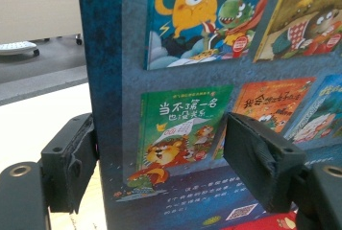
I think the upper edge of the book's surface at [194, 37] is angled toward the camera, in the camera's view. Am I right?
yes
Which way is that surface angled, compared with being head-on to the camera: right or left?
right
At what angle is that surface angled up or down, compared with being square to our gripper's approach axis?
down by 21°
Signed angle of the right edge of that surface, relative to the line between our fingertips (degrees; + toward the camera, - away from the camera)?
-14
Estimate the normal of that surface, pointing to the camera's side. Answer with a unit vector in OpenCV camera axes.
x=0.36, y=0.61, z=-0.71
